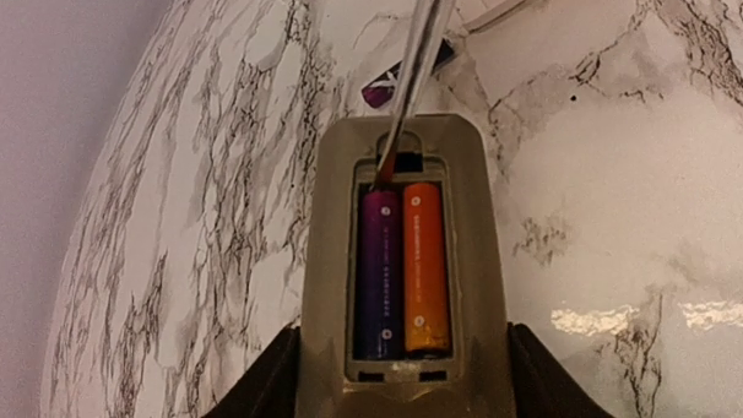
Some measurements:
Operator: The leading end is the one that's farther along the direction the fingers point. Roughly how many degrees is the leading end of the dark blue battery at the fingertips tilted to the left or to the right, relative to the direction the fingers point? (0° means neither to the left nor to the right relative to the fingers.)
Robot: 0 deg.
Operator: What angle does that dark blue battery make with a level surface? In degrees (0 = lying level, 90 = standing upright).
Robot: 4 deg.
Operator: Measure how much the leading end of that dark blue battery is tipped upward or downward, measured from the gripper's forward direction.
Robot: Upward by 29 deg.
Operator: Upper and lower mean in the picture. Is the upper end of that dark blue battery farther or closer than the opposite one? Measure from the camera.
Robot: Farther.
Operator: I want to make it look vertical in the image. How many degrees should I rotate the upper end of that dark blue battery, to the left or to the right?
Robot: Turn it to the left by 1 deg.
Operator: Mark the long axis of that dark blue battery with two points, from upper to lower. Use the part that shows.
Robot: (381, 191) and (378, 360)
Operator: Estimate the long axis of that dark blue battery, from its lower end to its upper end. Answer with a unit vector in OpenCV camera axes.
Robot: [0.03, -0.89, 0.45]
